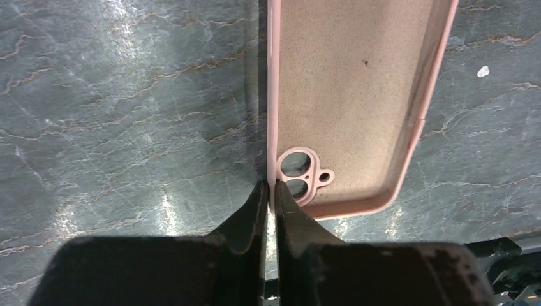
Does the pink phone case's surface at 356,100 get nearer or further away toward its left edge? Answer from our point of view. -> nearer
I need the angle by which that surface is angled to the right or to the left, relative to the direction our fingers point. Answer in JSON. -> {"direction": "right", "degrees": 13}
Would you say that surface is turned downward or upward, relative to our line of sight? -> down
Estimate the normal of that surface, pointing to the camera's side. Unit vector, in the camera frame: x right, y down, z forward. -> (0.20, 0.50, -0.84)
